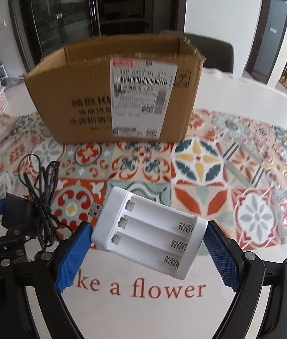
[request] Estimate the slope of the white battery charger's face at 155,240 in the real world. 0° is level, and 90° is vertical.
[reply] 11°
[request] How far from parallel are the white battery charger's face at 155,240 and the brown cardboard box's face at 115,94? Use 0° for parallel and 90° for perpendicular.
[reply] 82°
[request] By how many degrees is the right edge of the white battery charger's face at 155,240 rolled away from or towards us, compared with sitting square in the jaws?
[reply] Towards by 5°
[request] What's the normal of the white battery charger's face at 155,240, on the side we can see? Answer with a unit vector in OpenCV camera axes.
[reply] x=-0.10, y=-0.39, z=-0.91
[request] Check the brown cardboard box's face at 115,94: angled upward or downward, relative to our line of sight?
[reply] Down
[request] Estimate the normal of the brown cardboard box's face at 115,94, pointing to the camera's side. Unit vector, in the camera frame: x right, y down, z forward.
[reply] x=-0.03, y=0.86, z=-0.51
